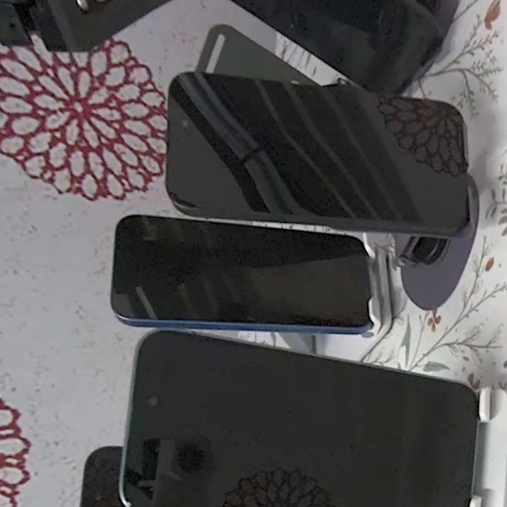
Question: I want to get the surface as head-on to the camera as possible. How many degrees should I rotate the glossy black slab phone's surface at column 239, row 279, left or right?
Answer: Turn it right by 2 degrees

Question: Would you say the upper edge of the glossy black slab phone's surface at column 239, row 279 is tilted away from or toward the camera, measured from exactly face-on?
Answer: Away

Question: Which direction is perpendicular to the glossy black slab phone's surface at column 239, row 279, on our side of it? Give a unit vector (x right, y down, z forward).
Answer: [-0.01, -0.58, -0.81]

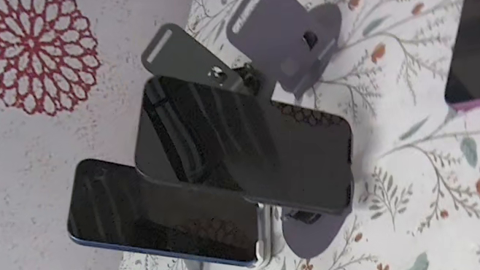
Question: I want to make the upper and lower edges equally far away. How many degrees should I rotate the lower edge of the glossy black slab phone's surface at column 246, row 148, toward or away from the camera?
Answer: Turn it away from the camera by 27 degrees

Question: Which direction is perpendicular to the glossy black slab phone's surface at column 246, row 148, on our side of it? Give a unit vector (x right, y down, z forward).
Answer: [0.12, -0.47, -0.87]

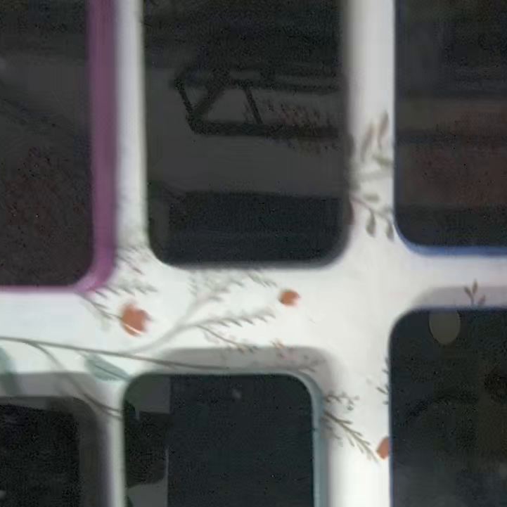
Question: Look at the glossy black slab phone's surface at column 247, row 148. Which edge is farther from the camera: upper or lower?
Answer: Upper

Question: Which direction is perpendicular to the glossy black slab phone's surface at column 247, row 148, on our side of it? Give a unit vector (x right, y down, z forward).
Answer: [-0.47, -0.20, -0.86]

